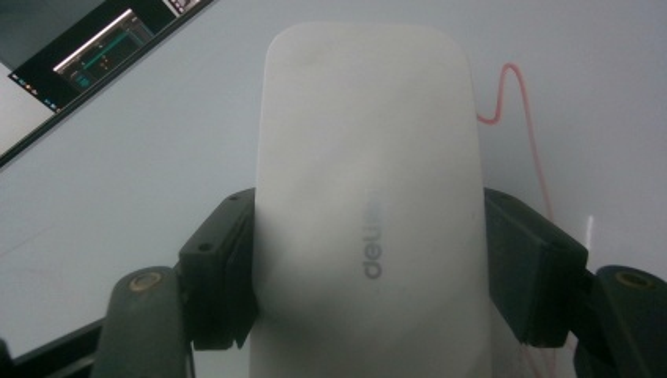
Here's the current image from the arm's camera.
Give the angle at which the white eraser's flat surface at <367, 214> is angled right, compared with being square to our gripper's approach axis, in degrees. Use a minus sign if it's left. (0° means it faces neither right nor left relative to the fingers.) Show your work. Normal (right, down, forward): x=0.03, y=-0.17, z=-0.99
Fingers: x=0.00, y=-0.30, z=0.95
Result: 2
